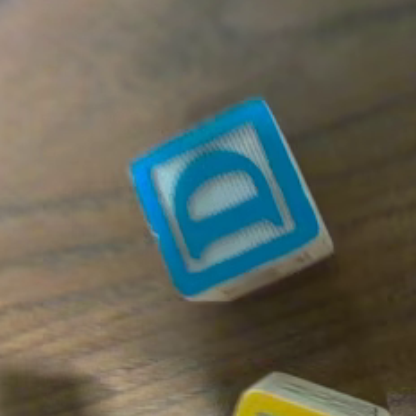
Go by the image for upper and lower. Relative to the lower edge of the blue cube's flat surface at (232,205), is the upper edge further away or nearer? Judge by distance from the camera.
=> Further away
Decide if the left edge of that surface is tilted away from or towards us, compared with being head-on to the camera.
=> Away
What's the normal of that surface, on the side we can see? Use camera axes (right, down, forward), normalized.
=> [-0.27, -0.19, -0.94]
